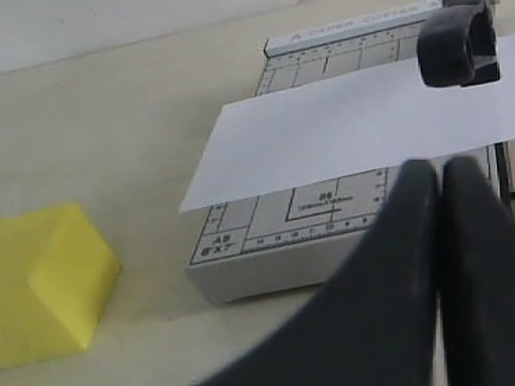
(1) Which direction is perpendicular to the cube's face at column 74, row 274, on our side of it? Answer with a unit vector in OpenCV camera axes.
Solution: [0.91, -0.18, -0.38]
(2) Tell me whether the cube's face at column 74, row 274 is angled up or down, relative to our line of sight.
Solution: up
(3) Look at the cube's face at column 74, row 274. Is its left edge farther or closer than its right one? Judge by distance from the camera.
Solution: closer
